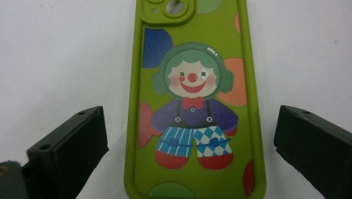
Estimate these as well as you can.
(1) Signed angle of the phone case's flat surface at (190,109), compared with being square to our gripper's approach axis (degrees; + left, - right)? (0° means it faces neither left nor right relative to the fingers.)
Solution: 6
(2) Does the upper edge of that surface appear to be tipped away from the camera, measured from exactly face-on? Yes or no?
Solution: yes
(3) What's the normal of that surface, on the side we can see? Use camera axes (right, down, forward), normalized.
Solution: (-0.08, -0.27, -0.96)
